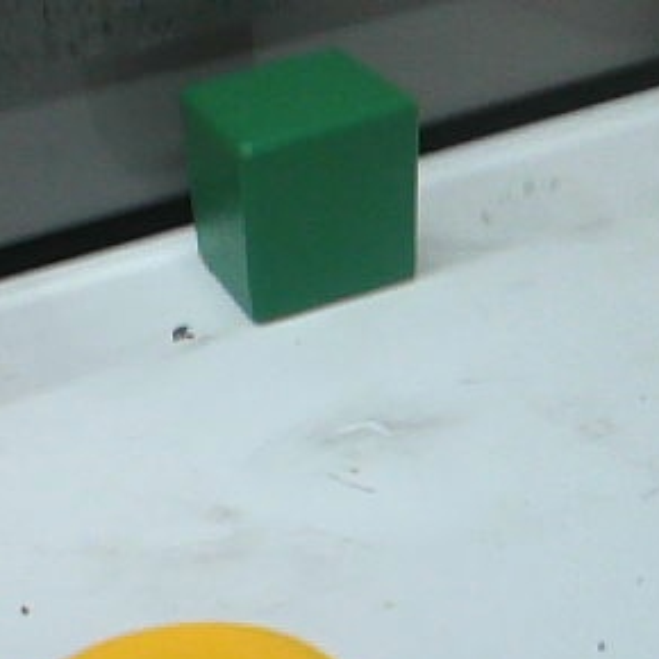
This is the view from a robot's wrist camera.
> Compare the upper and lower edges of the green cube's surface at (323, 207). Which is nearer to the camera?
Upper
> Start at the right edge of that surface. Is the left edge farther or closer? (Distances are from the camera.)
Closer
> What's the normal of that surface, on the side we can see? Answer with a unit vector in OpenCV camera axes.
[0.39, 0.44, -0.81]
